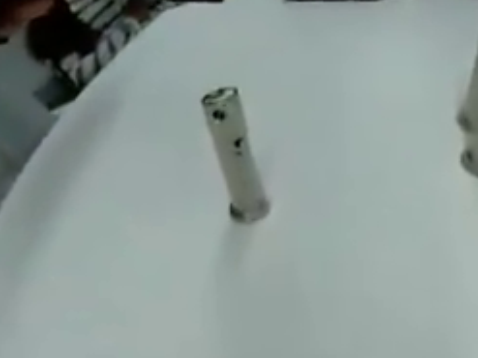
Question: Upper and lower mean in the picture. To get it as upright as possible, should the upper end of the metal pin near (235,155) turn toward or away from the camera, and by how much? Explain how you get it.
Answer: Ends: upper (217,89); lower (254,221)
Axis, lower to upper (right, down, forward): [-0.23, -0.74, -0.63]
Up: [-0.22, -0.74, -0.63]
Result: 0°

